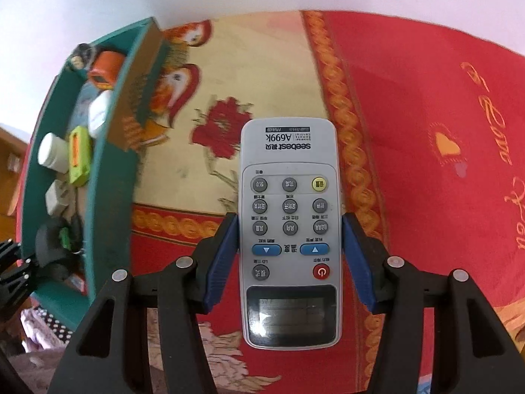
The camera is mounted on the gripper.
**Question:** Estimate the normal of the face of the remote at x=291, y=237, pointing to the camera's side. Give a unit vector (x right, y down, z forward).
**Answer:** [-0.13, -0.10, -0.99]

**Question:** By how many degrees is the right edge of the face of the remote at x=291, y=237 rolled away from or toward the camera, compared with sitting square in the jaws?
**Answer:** 1° toward the camera

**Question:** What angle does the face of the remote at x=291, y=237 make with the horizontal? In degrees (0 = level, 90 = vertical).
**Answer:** 4°

